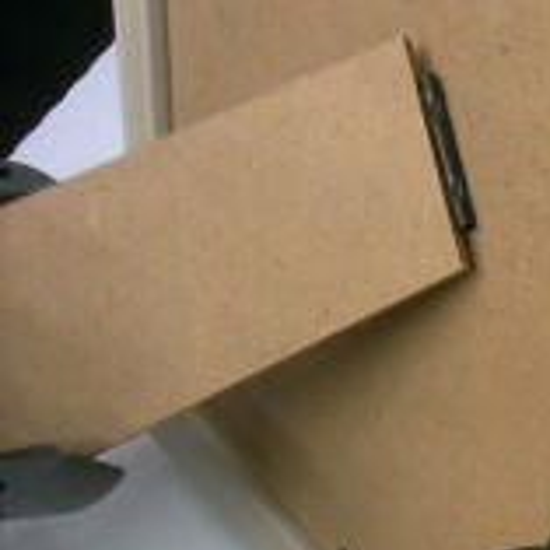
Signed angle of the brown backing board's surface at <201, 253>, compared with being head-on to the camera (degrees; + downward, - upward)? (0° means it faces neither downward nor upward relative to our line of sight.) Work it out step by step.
Normal (right, down, forward): x=-0.54, y=-0.05, z=-0.84
Result: -4
